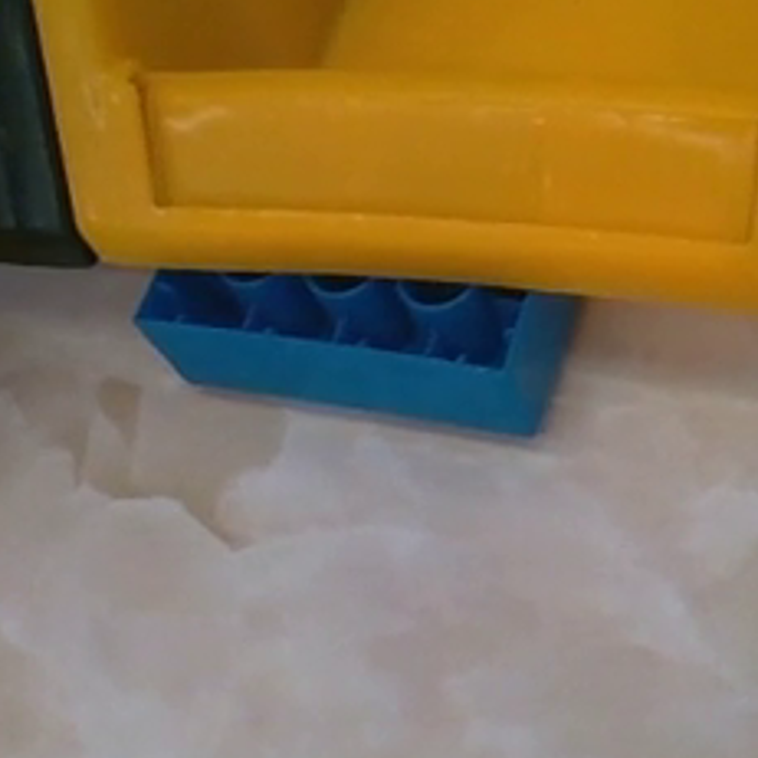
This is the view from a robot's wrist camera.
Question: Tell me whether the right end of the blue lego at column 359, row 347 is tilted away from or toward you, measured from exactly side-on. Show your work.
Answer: Ends: right column 572, row 370; left column 138, row 324
Axis, left to right (right, down, forward): [0.89, 0.10, -0.45]
Result: toward

